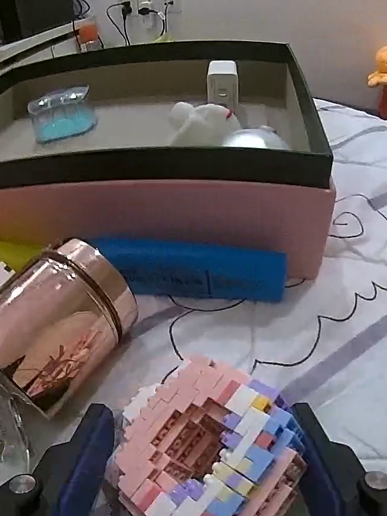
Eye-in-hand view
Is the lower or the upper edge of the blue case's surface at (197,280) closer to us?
the upper edge

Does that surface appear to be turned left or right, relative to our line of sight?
left

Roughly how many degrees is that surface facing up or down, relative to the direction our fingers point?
32 degrees down

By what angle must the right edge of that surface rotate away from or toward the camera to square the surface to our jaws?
turn it 9 degrees away from the camera

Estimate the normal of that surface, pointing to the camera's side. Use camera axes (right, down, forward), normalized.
x=-0.17, y=0.60, z=-0.78

